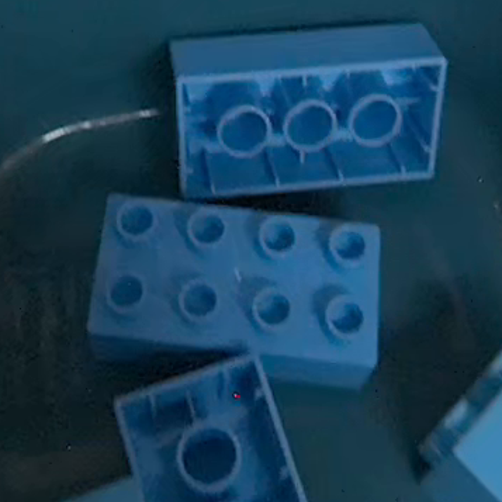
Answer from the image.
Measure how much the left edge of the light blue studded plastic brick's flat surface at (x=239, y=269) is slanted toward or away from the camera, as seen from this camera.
4 degrees toward the camera

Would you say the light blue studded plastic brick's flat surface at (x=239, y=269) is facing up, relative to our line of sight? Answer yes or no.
yes

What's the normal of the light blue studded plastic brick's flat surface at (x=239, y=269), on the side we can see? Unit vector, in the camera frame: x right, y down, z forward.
x=0.08, y=-0.38, z=-0.92

